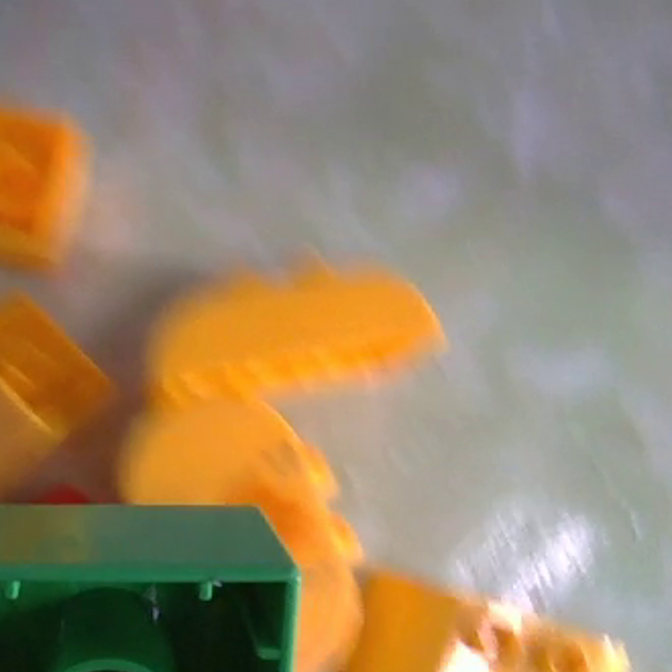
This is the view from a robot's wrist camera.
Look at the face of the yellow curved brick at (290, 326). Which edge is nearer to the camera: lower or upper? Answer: Lower.
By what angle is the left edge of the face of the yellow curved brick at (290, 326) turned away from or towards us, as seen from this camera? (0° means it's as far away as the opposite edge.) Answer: Towards by 14 degrees.
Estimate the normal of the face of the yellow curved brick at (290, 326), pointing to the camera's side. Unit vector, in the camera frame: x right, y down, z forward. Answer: [0.28, -0.28, -0.92]
